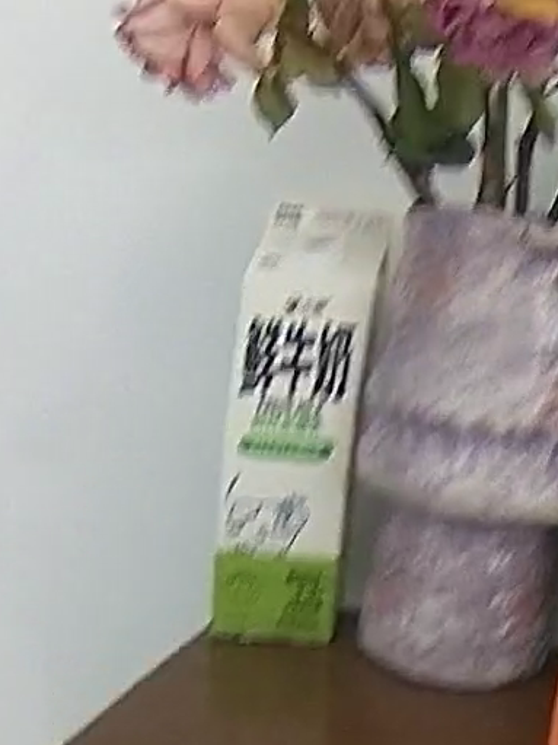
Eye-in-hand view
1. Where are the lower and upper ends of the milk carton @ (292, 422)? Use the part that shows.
(272, 641) and (329, 206)
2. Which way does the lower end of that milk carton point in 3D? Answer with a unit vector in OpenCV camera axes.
[-0.10, 0.99, 0.12]
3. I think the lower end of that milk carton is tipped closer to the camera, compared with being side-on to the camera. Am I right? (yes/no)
No
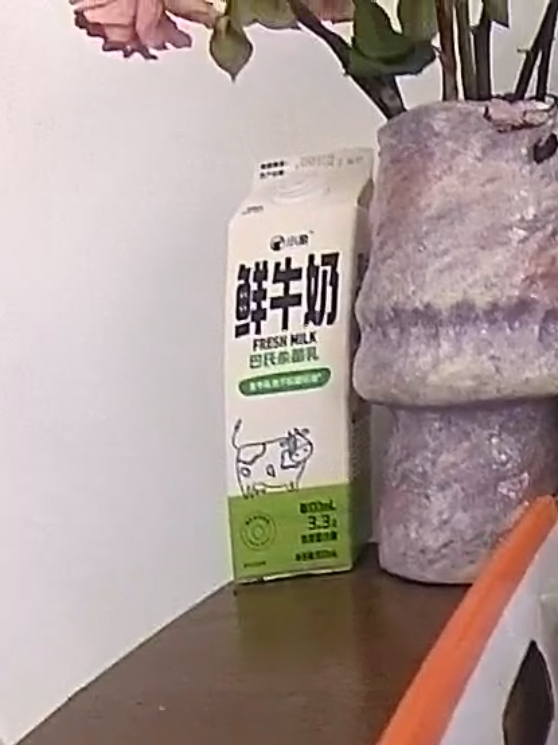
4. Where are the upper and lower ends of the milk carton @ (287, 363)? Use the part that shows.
(300, 149) and (296, 579)
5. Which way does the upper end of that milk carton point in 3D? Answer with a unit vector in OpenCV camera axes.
[-0.08, -1.00, -0.04]
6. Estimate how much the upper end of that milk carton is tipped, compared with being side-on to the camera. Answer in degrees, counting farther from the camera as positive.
-2
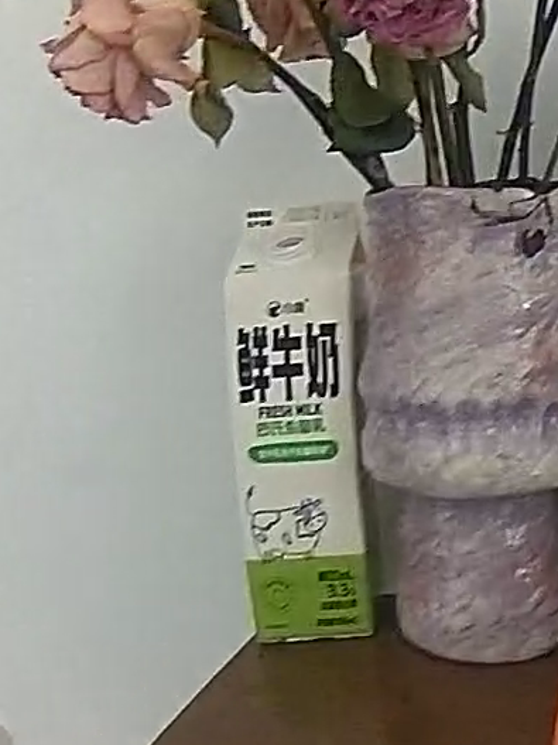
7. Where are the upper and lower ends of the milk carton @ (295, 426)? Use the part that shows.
(288, 206) and (321, 644)
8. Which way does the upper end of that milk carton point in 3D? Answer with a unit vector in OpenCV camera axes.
[-0.09, -0.99, -0.14]
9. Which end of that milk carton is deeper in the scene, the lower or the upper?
Lower
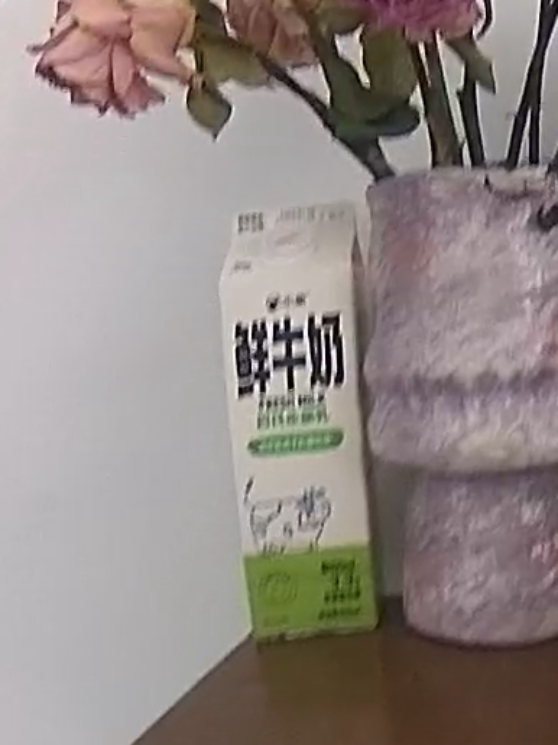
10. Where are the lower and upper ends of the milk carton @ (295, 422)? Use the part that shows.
(321, 637) and (281, 208)
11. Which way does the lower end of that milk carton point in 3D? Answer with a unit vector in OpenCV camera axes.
[0.11, 0.99, 0.06]
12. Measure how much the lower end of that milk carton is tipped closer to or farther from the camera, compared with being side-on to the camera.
Farther by 6°
